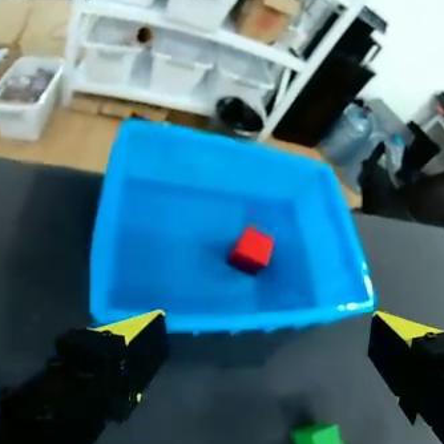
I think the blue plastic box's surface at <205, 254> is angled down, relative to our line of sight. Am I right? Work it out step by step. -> Normal (right, down, forward): [0.36, -0.48, -0.80]
Result: No.
